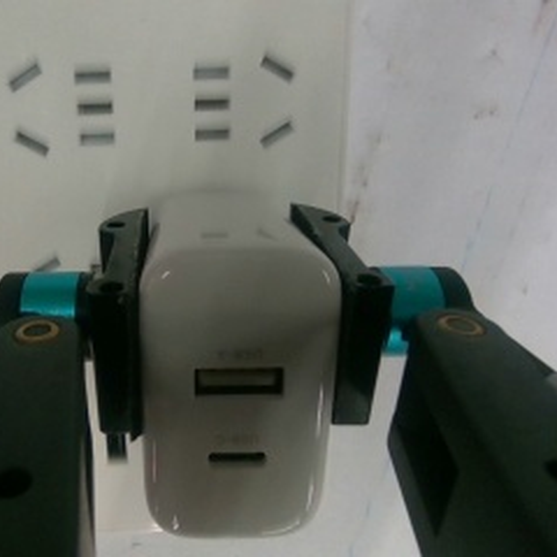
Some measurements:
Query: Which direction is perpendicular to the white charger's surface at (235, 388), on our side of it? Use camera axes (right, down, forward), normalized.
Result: x=0.19, y=0.30, z=-0.94
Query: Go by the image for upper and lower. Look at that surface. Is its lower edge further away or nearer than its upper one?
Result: Further away
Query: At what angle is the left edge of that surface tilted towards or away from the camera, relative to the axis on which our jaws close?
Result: 0°
